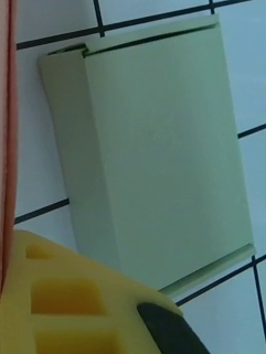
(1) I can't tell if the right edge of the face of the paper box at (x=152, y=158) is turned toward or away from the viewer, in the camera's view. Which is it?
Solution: away
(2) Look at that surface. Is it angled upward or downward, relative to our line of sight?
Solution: down
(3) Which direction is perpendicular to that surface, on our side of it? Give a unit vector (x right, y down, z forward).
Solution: [0.64, 0.15, -0.75]
